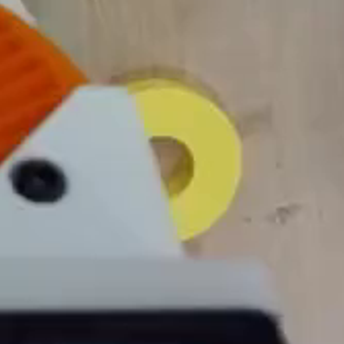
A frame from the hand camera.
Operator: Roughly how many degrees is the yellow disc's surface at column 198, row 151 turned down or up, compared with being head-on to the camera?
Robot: Down by 23°
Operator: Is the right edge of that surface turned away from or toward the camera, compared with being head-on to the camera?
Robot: Away from the camera
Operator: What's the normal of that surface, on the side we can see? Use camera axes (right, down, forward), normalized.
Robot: (0.36, 0.38, -0.85)
